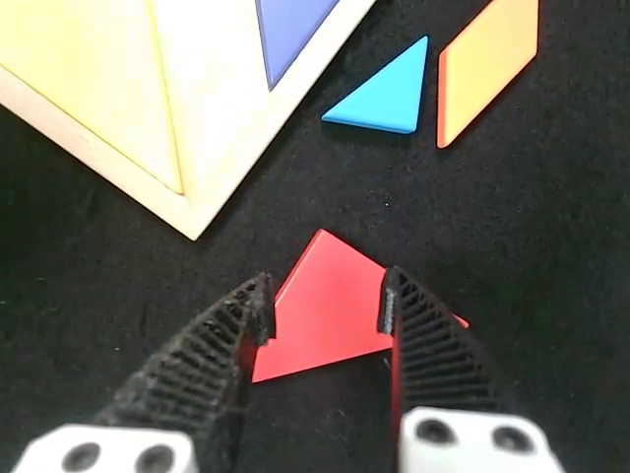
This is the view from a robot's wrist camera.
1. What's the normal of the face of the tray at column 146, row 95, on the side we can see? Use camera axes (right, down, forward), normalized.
x=0.14, y=0.08, z=-0.99
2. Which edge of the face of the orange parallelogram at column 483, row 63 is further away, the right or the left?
Right.
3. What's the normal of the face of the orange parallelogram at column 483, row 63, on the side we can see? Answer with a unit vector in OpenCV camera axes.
x=0.13, y=0.13, z=-0.98
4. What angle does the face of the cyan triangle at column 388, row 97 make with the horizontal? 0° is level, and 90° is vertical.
1 degree.
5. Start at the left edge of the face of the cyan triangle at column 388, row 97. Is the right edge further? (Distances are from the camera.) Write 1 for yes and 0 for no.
1
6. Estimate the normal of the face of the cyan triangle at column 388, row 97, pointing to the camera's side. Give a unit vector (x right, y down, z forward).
x=0.11, y=0.08, z=-0.99
